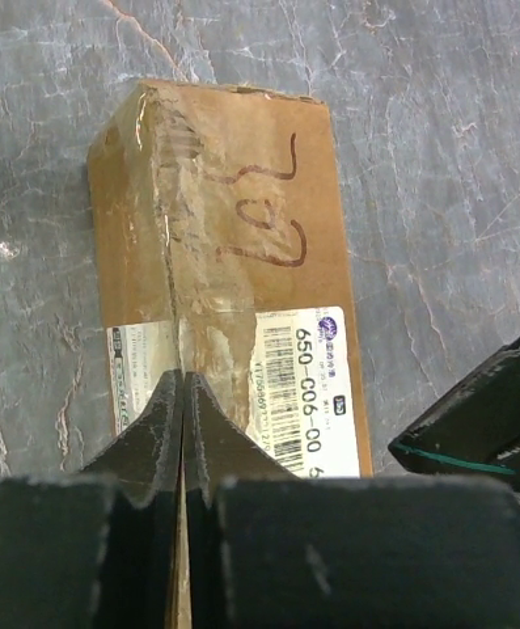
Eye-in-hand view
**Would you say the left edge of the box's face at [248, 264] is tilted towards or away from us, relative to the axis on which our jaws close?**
Towards

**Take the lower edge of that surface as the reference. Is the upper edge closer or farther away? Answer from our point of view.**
Farther away

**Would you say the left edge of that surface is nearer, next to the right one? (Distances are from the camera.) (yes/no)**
Yes

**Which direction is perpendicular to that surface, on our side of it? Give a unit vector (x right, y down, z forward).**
(0.51, -0.08, -0.86)

